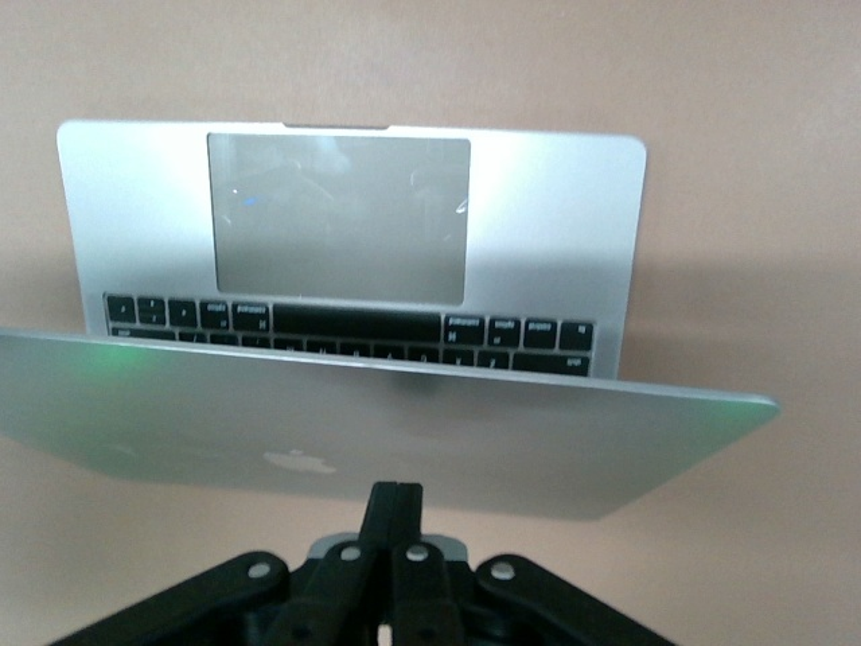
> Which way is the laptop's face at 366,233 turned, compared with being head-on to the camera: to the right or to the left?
To the left.
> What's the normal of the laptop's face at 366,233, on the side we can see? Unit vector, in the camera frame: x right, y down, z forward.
(-0.10, 0.25, -0.96)
